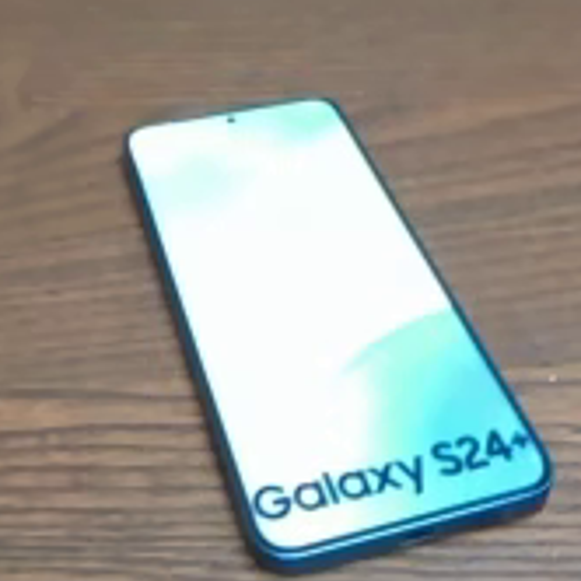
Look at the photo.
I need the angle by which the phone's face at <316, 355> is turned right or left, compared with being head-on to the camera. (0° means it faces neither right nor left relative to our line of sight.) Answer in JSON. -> {"direction": "right", "degrees": 5}
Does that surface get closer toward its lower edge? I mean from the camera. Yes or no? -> yes
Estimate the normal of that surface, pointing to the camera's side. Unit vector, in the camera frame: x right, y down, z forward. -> x=0.05, y=-0.69, z=-0.72
